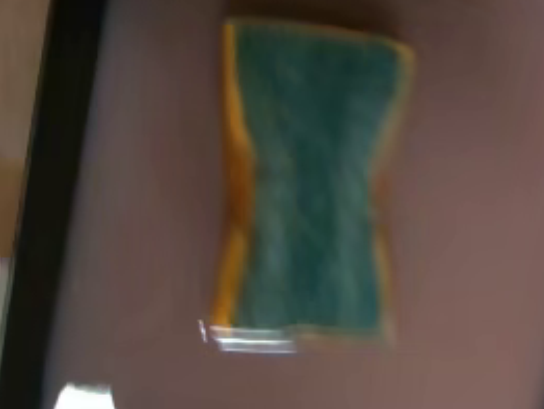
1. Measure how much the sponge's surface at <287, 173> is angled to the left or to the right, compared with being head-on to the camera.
3° right.
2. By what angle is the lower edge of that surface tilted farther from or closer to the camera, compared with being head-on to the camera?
4° farther.
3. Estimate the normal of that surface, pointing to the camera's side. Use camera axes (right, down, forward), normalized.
x=0.03, y=0.11, z=-0.99
